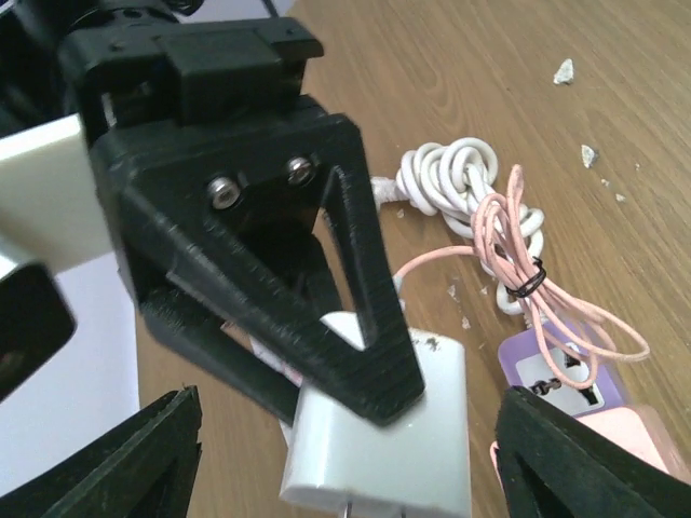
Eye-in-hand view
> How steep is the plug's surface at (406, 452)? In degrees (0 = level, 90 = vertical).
55°
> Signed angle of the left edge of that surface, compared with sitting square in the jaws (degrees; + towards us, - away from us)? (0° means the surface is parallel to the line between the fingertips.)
16
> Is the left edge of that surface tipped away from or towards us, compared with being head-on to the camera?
towards
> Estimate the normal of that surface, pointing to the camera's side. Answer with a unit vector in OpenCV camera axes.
(0.26, -0.46, -0.85)
